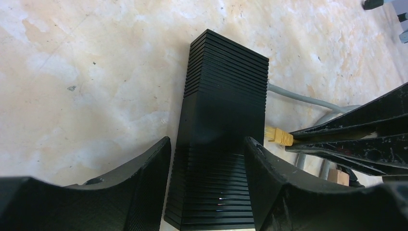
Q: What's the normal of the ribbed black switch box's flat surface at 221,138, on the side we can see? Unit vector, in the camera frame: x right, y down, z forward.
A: (0.46, -0.15, -0.88)
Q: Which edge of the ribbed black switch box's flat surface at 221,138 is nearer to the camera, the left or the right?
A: The left edge.
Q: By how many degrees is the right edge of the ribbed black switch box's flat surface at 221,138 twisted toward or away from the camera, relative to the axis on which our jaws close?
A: 28 degrees away from the camera.
